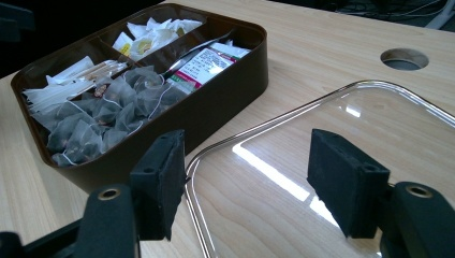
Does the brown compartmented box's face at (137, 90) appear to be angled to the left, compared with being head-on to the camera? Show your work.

Normal (right, down, forward): x=-0.16, y=-0.69, z=-0.71
Result: yes

